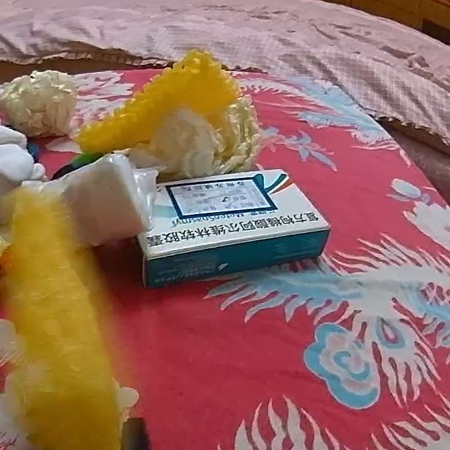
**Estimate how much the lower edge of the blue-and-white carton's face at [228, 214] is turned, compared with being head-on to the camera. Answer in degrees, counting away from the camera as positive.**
-52

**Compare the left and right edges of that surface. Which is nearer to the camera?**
the left edge

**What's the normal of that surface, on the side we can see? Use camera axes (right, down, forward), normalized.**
(0.12, -0.77, -0.63)

